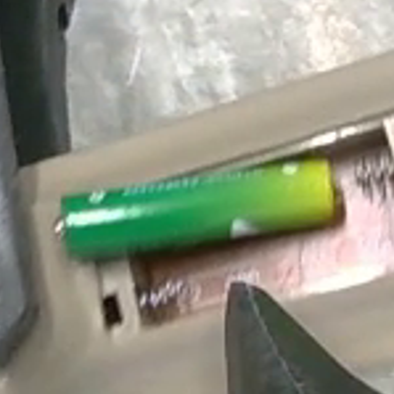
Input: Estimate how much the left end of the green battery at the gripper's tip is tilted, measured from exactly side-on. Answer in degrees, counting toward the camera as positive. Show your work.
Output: Ends: left x=61, y=229; right x=339, y=191
Axis, right to left (right, down, forward): [-0.98, 0.14, 0.11]
Result: -7
